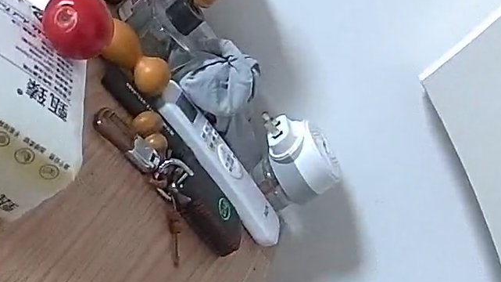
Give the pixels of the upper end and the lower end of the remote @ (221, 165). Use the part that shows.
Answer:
(160, 92) and (278, 241)
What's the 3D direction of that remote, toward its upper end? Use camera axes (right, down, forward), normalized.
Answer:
(-0.60, -0.73, -0.33)
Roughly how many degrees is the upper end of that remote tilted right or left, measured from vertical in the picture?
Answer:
38 degrees left
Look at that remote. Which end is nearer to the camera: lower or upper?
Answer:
the upper end
